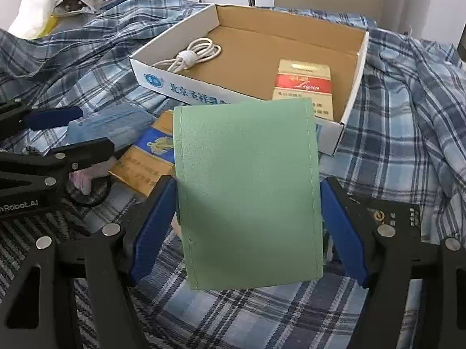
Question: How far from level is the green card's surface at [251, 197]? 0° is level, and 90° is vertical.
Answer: 33°.

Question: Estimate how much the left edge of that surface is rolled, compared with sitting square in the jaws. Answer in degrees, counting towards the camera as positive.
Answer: 0

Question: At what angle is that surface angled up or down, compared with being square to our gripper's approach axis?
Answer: 28° up.

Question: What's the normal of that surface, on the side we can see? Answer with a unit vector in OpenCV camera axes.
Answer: [-0.04, 0.01, -1.00]

